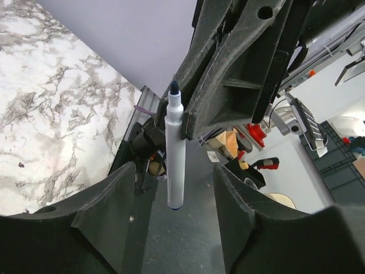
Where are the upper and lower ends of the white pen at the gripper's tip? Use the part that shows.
173,80 and 176,209
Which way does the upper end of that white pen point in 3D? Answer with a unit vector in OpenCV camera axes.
x=0.00, y=-0.74, z=-0.67
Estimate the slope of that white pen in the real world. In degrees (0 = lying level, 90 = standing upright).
45 degrees
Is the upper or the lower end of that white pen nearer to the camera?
upper
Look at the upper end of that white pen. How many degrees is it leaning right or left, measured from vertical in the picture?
left by 2 degrees
